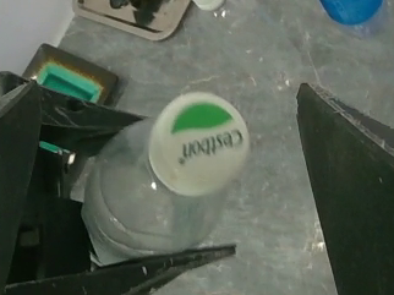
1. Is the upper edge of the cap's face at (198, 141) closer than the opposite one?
nope
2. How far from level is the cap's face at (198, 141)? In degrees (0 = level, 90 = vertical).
40°
